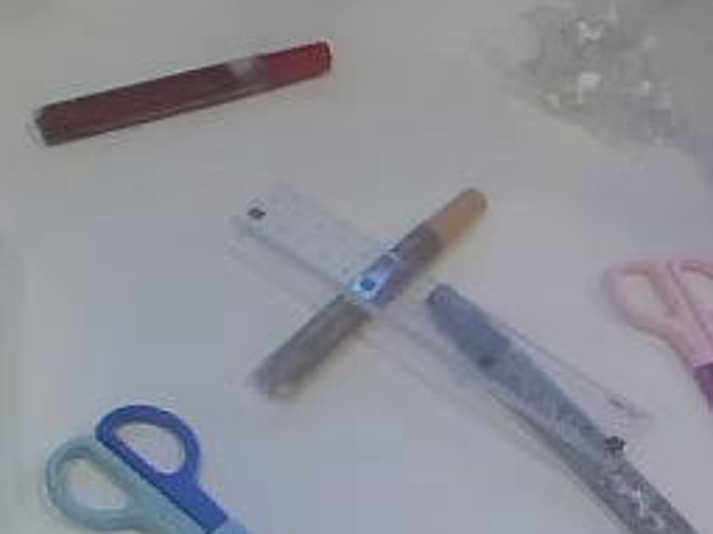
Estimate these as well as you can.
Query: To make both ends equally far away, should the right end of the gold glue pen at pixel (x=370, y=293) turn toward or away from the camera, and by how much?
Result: turn it 38° toward the camera
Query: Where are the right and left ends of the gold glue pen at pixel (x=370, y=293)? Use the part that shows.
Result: (x=482, y=194) and (x=261, y=390)
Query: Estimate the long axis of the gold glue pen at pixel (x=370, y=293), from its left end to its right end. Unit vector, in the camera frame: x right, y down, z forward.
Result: [0.59, -0.51, 0.62]
